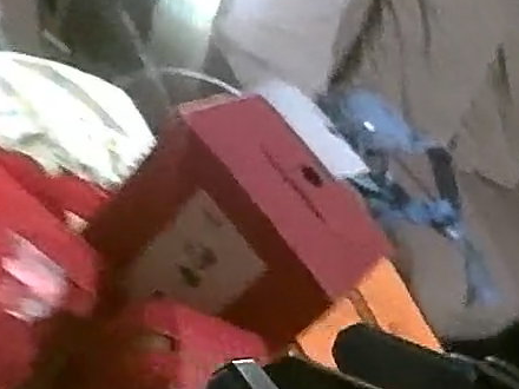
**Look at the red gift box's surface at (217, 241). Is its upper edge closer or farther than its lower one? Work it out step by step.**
Normal (right, down, forward): (-0.41, 0.19, -0.89)
Result: closer

